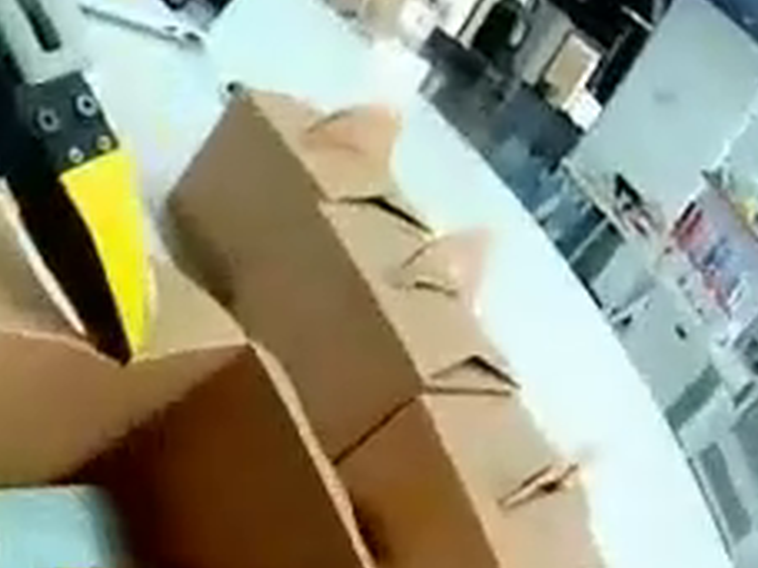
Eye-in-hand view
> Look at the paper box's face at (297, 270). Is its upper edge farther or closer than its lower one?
farther
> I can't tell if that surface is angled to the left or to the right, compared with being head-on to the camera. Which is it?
to the left
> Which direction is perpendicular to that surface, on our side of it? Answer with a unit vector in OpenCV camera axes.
(-0.62, -0.21, -0.76)
